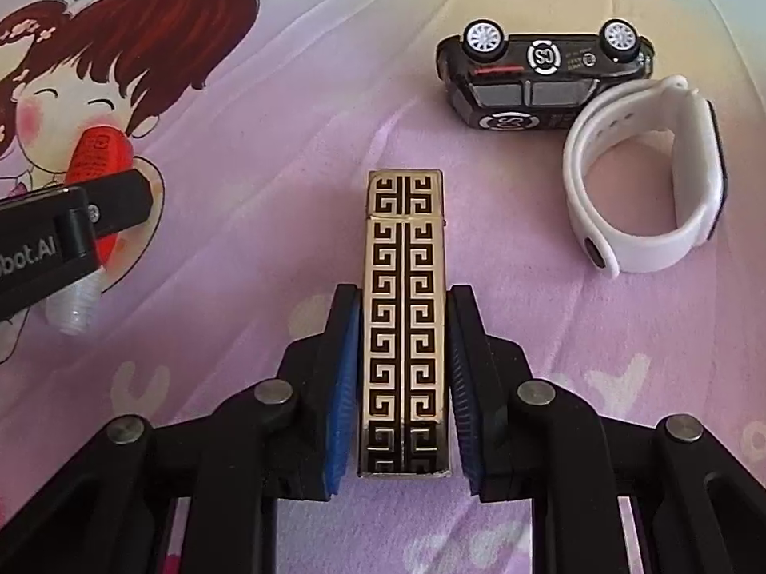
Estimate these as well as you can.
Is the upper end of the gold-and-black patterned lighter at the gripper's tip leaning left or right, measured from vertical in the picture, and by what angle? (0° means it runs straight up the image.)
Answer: Right by 1 deg.
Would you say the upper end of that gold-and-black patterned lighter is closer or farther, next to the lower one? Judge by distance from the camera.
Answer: Farther.
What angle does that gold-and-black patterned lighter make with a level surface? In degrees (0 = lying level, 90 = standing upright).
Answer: 4 deg.
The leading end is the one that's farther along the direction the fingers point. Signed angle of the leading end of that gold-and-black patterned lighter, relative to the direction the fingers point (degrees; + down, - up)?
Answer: -36
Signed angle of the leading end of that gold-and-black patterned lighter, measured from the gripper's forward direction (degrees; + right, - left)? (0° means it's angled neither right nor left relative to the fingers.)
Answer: 1
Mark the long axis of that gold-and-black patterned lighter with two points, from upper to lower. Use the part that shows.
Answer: (405, 169) and (400, 476)
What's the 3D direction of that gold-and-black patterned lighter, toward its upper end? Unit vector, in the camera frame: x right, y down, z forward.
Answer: [0.04, -0.90, 0.44]
